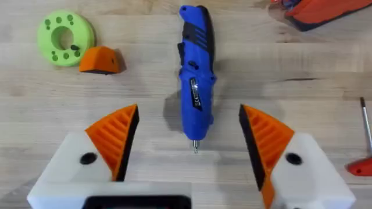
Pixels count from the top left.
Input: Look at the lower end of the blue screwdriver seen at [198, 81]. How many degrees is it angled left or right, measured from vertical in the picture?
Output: 1 degree left
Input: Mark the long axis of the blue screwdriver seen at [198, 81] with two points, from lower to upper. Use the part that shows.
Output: [196, 152] and [199, 5]
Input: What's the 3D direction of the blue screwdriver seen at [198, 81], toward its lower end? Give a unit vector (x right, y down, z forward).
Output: (-0.01, 1.00, 0.05)
